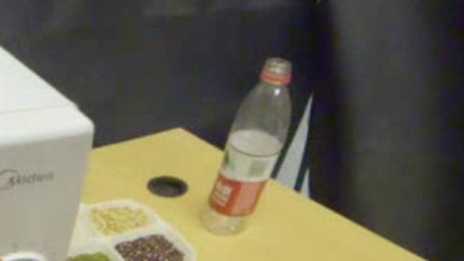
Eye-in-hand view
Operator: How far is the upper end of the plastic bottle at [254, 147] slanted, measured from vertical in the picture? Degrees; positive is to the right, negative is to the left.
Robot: 21
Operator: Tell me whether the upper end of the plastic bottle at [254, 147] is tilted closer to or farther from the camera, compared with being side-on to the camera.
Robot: Closer to the camera.
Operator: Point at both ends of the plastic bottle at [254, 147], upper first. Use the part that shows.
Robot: [281, 59] and [216, 233]
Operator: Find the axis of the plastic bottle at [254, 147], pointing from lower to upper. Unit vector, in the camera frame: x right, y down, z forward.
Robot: [0.26, -0.91, -0.32]
